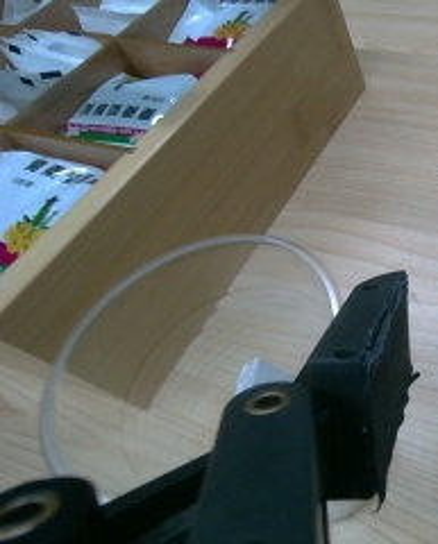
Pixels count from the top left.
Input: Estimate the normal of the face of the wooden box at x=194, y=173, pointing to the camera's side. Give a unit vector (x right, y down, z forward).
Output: (0.72, 0.20, -0.66)
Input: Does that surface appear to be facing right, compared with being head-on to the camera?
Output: yes
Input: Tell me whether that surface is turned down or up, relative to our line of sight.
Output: down
